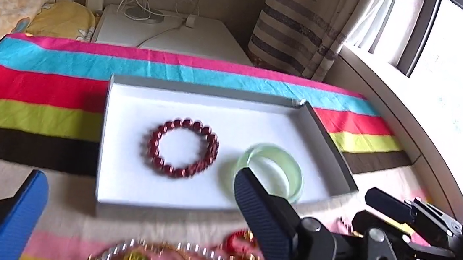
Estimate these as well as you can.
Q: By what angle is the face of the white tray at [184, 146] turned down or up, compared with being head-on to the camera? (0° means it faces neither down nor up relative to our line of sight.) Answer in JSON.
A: {"direction": "up", "degrees": 42}
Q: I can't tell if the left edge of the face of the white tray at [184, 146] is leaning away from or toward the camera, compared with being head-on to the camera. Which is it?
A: Toward
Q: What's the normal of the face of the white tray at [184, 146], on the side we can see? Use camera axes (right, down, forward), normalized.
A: [0.38, -0.69, -0.62]
